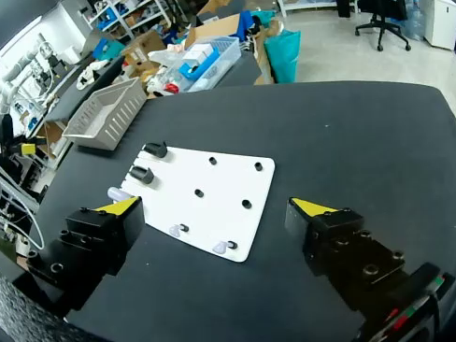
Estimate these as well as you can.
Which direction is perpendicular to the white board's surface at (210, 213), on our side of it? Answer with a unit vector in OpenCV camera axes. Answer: (-0.34, -0.46, -0.82)
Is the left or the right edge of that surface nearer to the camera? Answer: the right edge
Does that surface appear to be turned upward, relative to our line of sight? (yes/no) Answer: yes
